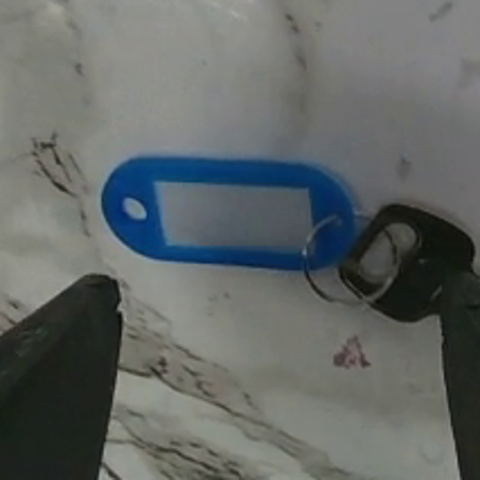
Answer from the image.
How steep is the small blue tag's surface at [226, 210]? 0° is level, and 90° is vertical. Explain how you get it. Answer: Normal (right, down, forward): [-0.26, 0.49, -0.83]
Up: [-0.26, 0.49, -0.83]
Result: 0°
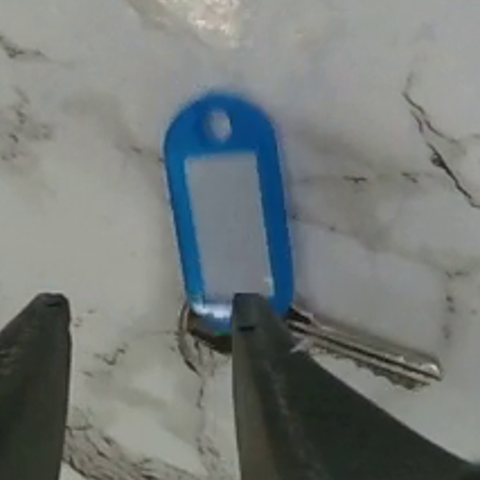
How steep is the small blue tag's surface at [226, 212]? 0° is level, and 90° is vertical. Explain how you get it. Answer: Normal (right, down, forward): [-0.23, 0.39, -0.89]
Up: [-0.25, 0.42, -0.87]
Result: 2°
